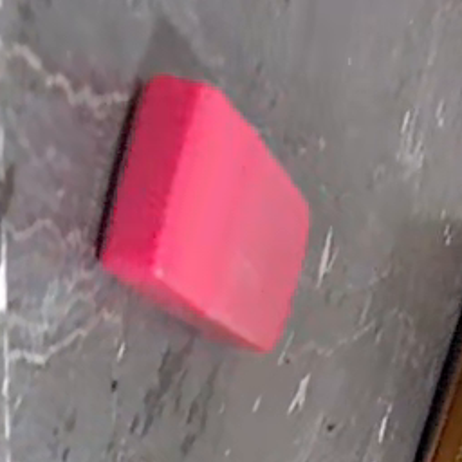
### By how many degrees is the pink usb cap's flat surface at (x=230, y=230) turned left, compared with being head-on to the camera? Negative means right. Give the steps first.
Normal (right, down, forward): x=0.92, y=0.22, z=-0.32
Result: -71

